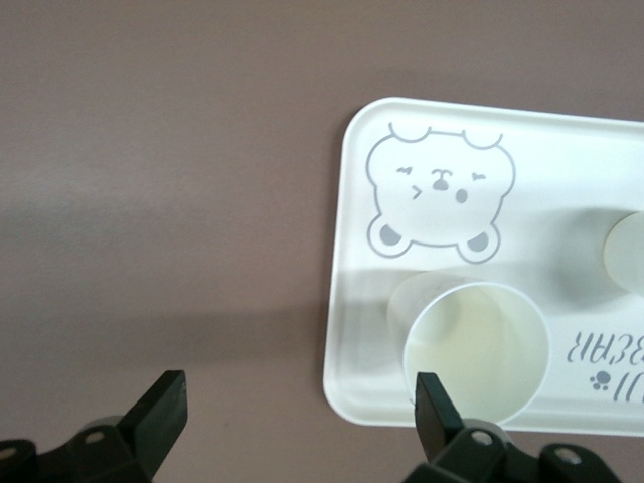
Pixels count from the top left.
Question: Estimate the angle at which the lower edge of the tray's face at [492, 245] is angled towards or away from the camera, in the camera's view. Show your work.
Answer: Normal (right, down, forward): [0.05, 0.11, -0.99]
Result: 8 deg away

